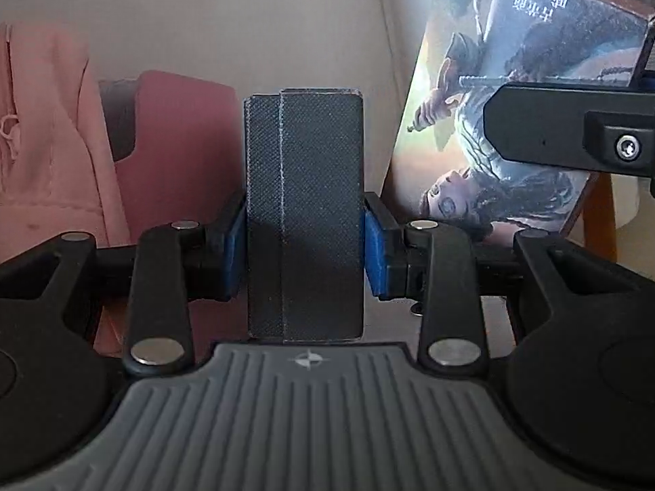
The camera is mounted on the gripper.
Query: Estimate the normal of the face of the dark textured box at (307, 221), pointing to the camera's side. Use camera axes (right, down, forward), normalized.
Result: [0.07, 0.11, -0.99]
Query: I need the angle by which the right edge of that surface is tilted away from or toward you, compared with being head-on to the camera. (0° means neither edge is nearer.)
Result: Away by 2°
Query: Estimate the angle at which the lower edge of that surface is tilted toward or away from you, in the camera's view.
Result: Away by 4°
